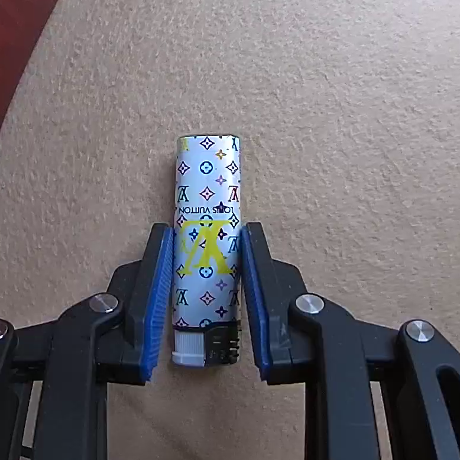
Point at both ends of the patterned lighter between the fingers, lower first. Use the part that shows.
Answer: (202,366) and (209,134)
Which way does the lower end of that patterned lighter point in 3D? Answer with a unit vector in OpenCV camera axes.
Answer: [-0.01, 0.99, -0.12]
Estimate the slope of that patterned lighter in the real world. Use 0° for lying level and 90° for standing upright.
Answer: 2°
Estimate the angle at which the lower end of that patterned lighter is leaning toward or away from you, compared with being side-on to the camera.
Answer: toward by 4°
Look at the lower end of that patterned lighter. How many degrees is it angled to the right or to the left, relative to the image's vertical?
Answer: left by 2°
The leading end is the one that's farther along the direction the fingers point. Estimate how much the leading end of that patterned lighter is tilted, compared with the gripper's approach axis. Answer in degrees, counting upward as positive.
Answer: 54
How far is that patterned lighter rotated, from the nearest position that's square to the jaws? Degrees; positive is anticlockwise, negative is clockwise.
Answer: -2
